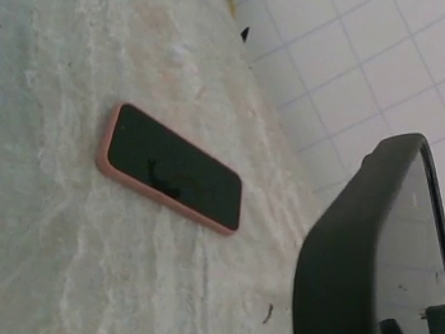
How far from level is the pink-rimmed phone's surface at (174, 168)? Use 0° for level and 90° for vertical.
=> 1°
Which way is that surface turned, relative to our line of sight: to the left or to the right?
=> to the right
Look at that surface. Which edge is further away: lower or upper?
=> the upper edge
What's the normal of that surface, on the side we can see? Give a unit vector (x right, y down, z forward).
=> x=0.71, y=-0.36, z=-0.61
